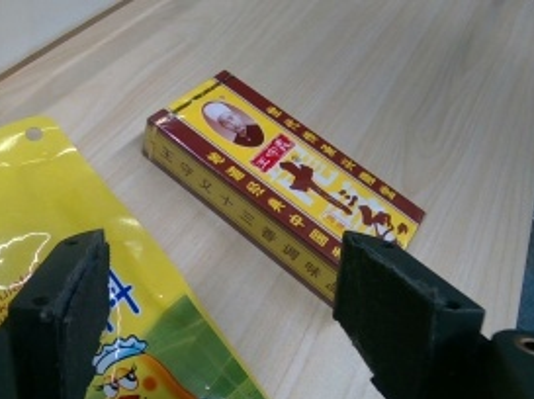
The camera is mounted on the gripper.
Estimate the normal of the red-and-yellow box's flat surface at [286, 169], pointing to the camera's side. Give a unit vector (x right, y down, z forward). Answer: [0.34, -0.59, -0.73]
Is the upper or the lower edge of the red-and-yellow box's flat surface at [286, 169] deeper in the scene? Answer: Upper
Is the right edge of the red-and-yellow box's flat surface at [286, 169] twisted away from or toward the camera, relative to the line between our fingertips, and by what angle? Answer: Away by 11°
